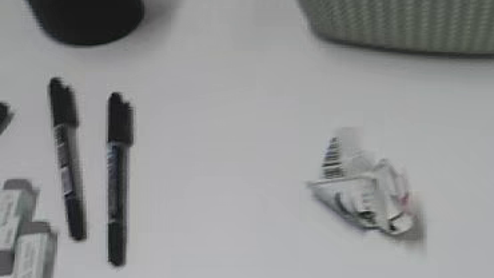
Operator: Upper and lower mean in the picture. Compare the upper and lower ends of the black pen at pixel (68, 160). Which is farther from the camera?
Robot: Upper
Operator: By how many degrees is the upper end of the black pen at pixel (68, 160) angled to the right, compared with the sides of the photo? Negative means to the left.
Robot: -6
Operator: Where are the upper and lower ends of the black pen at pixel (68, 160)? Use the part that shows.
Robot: (60, 78) and (77, 240)
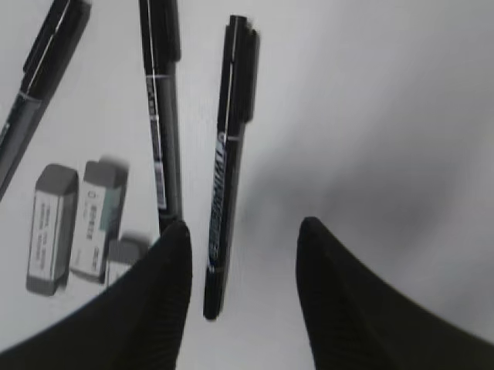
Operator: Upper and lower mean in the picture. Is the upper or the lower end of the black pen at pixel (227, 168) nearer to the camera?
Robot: Upper
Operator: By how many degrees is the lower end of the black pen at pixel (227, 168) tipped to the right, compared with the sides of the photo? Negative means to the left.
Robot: -6
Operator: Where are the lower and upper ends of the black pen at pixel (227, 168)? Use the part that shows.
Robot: (211, 319) and (242, 16)
